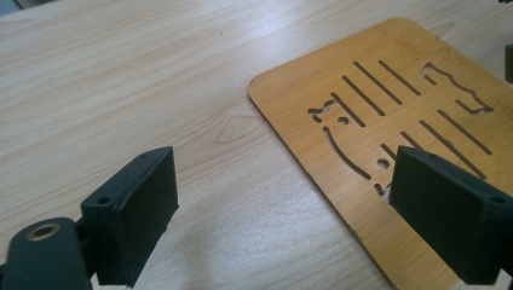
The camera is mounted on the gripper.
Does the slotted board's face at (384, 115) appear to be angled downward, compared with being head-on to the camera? no
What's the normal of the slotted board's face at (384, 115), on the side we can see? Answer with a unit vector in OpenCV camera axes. [-0.01, -0.51, -0.86]
